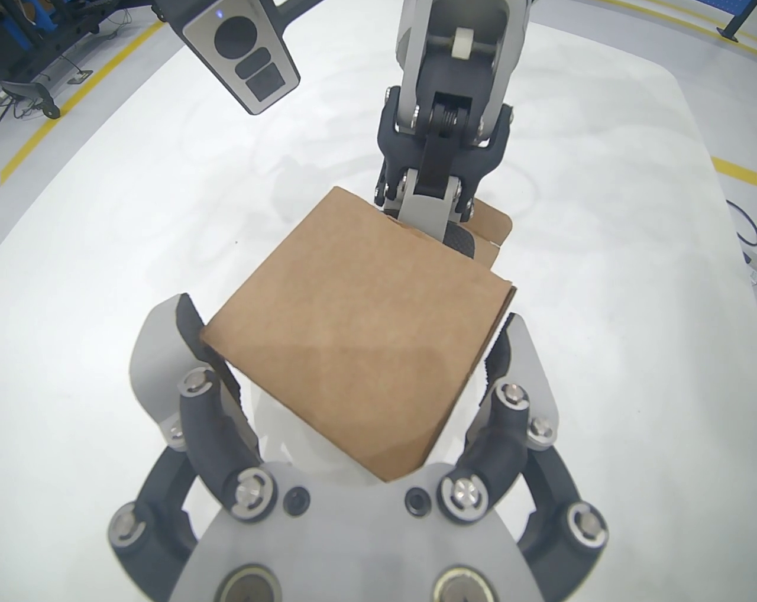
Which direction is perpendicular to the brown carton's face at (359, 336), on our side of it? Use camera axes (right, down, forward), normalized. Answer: (0.10, -0.39, -0.92)
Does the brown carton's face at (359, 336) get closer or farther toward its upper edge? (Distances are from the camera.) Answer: Farther
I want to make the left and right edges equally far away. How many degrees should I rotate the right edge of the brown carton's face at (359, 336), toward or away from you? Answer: Turn it toward me by 2°
